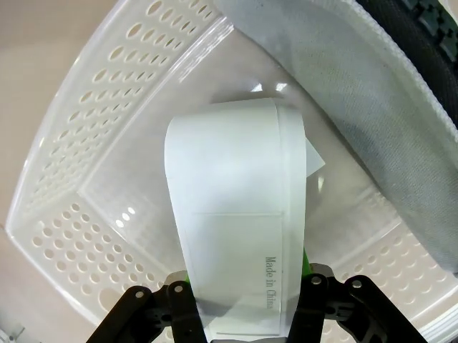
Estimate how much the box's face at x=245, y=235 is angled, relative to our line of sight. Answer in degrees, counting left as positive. 4
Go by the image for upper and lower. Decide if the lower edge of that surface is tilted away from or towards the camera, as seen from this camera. Away
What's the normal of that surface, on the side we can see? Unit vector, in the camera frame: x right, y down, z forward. [-0.12, 0.31, -0.94]
